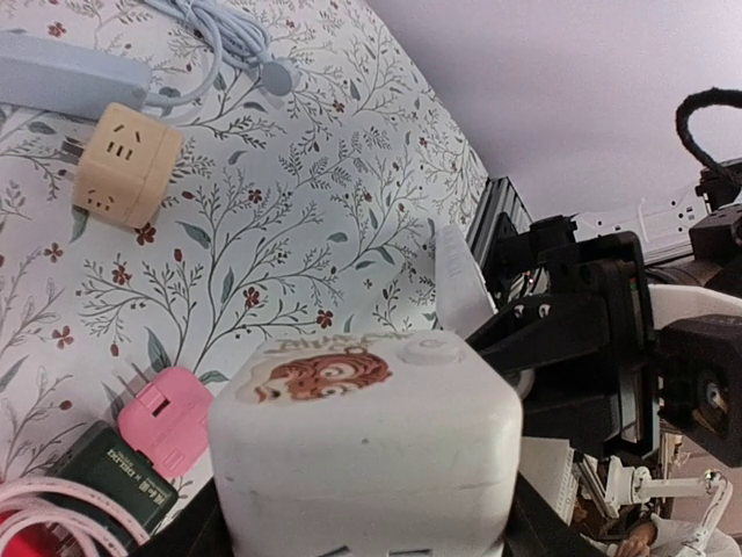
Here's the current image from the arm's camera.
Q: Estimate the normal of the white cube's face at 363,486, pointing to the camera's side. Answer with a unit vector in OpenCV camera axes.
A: [0.03, 0.07, -1.00]
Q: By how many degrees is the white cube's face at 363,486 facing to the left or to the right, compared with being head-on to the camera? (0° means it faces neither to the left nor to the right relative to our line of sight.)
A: 1° right.
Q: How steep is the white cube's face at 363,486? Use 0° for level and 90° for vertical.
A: 47°.
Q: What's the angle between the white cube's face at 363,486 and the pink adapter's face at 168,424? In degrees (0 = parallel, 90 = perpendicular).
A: 47°.
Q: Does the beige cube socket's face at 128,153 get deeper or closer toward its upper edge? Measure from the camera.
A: Deeper.
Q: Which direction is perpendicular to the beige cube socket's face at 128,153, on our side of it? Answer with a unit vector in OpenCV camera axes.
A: [0.69, -0.23, -0.69]
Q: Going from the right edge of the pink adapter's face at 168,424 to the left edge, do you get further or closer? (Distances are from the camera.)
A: Closer.
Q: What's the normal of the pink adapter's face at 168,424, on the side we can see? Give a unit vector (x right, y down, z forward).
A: [0.69, -0.26, -0.68]
